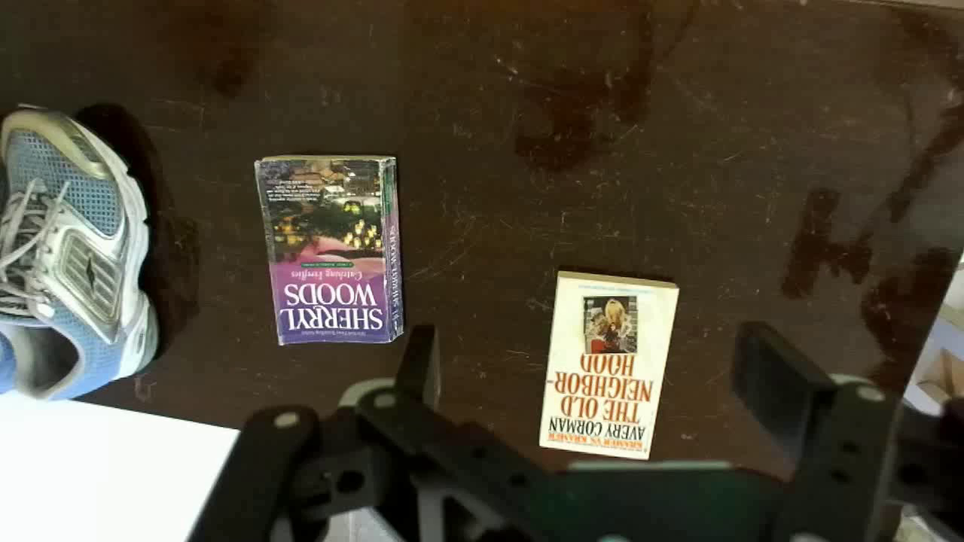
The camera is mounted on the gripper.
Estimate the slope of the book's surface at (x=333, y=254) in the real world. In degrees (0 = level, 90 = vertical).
7°

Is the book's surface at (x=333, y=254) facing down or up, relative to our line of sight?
Down

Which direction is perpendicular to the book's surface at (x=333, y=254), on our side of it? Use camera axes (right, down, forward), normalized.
(0.00, 0.31, -0.95)

